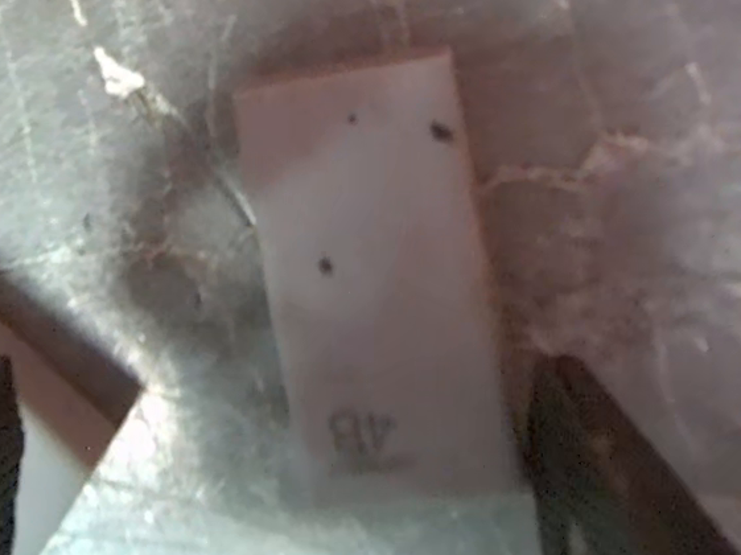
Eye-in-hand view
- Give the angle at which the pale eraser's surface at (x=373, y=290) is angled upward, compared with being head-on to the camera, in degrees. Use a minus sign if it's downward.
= -22
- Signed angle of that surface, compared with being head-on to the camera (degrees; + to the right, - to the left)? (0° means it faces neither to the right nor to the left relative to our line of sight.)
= -7
